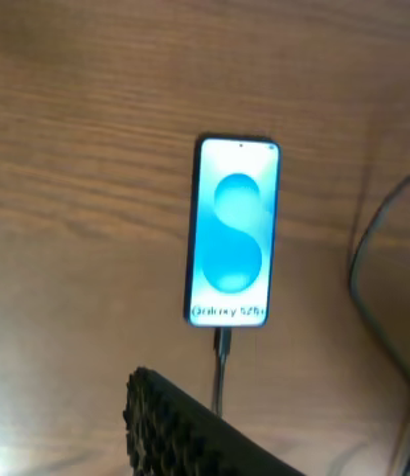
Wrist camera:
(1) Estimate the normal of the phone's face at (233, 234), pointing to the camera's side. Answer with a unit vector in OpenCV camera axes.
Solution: [0.57, 0.08, -0.82]
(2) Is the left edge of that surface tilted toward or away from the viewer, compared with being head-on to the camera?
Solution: Toward.
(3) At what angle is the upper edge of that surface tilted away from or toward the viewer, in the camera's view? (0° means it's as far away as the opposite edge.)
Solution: Toward by 5°.
